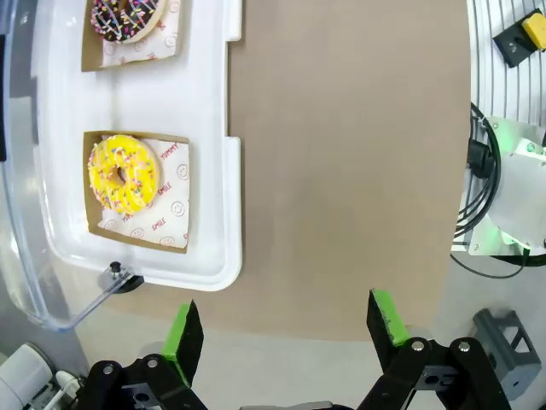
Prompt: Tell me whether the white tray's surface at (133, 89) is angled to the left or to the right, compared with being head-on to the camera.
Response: left

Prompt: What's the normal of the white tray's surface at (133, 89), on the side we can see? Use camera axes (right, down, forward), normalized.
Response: [-0.14, 0.27, -0.95]

